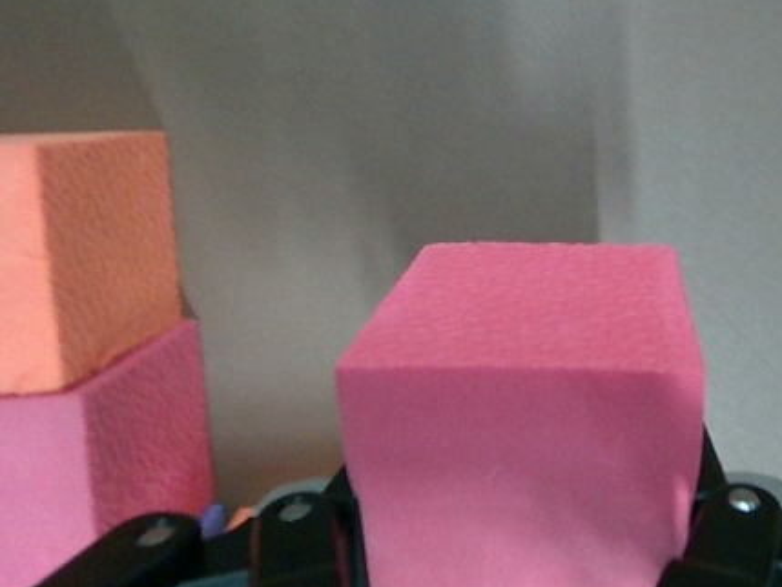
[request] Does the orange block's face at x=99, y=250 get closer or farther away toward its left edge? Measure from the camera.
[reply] closer
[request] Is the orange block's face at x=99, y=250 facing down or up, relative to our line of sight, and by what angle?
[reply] 7° up
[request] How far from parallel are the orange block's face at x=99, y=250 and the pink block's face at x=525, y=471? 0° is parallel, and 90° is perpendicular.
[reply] 84°
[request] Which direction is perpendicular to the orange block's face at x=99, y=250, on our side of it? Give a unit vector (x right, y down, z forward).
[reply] (0.98, -0.07, -0.20)
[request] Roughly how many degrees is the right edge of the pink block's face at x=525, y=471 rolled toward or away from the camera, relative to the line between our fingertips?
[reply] 1° toward the camera
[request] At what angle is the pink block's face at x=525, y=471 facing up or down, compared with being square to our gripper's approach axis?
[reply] 7° down
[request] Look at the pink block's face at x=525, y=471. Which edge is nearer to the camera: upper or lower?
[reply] the upper edge
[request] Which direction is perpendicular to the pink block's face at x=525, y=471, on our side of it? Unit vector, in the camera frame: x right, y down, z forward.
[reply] (-0.25, 0.40, -0.88)
